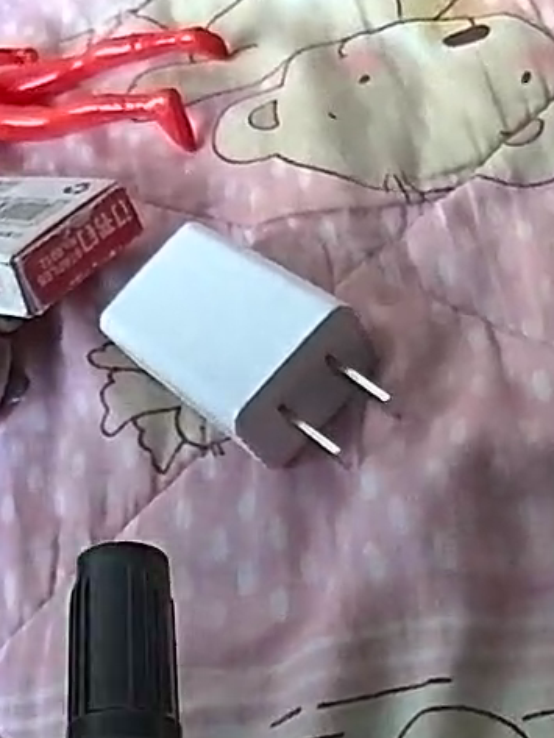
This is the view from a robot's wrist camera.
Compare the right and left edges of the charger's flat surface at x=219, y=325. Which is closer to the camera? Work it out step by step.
Normal (right, down, forward): (-0.33, -0.51, -0.80)
Result: Right.
